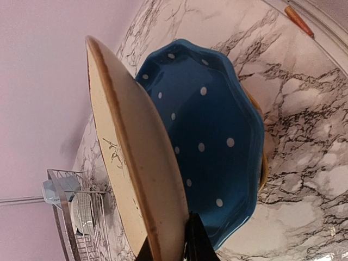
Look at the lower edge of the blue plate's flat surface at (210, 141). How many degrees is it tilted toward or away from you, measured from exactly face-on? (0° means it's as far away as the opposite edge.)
Away by 7°.
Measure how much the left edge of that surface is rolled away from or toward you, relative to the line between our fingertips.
Away by 55°.
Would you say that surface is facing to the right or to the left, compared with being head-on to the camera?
Left.
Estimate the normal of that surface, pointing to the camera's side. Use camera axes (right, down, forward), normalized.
[-0.80, 0.04, -0.60]
